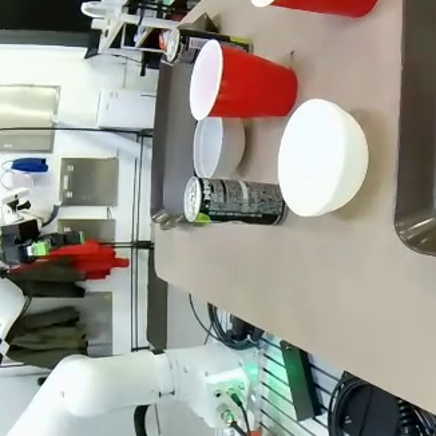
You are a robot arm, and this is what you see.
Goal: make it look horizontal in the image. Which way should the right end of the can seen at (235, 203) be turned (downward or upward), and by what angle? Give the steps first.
Ends: right (287, 207); left (184, 198)
Result: Turn it 5 degrees up.
